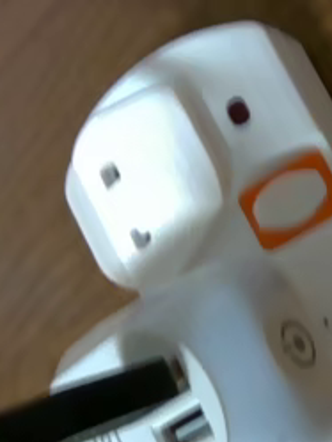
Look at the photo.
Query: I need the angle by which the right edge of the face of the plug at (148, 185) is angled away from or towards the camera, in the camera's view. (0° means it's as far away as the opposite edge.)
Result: 46° towards
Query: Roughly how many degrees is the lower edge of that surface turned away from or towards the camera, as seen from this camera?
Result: 3° away
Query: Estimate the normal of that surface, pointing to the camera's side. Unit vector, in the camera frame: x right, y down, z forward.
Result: x=-0.70, y=0.07, z=-0.71
